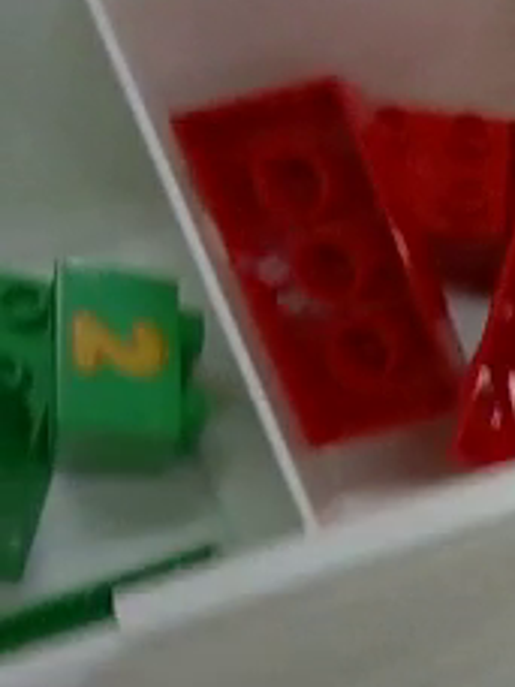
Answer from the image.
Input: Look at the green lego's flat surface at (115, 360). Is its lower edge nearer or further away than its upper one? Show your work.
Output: Normal (right, down, forward): (0.17, -0.35, -0.92)
Result: Nearer
